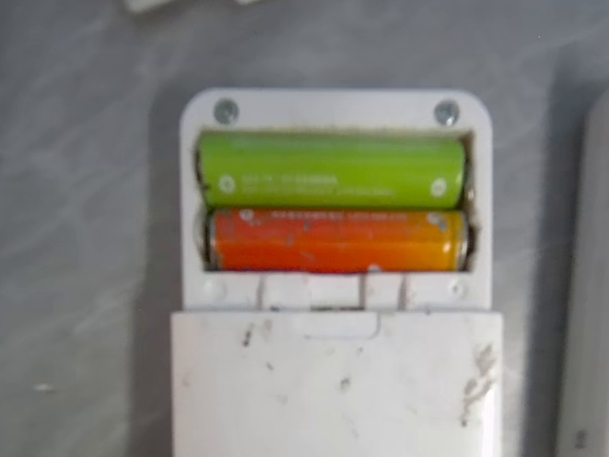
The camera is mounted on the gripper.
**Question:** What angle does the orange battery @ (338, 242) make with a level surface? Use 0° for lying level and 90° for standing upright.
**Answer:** 8°.

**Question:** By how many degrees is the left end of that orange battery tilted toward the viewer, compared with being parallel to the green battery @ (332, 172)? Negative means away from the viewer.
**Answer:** -2

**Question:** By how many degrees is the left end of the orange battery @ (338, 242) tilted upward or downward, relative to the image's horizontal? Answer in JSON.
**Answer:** {"direction": "none", "degrees": 0}

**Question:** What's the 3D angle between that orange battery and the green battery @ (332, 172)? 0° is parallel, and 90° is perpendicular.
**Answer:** 2°.

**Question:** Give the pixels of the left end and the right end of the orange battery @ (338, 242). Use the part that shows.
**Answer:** (207, 241) and (467, 243)

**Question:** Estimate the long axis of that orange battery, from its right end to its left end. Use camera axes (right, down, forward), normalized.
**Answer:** x=-1.00, y=0.01, z=0.01

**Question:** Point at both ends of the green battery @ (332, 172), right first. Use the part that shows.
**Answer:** (465, 172) and (198, 172)

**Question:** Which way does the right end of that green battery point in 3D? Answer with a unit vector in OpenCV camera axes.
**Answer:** x=1.00, y=-0.02, z=0.03

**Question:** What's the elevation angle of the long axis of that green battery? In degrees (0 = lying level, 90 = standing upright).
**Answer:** 6°.

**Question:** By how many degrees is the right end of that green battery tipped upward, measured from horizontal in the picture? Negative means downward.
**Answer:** 0

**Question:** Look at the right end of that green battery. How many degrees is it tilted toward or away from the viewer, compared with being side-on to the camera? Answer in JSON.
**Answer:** {"direction": "away", "degrees": 5}

